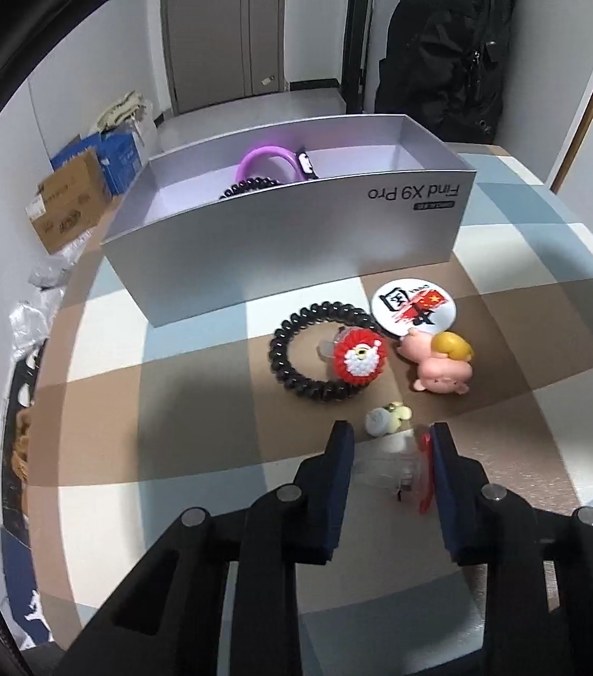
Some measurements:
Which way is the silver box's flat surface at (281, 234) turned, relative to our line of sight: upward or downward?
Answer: Downward.
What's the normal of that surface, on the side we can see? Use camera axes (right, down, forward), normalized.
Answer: x=0.18, y=0.80, z=-0.58
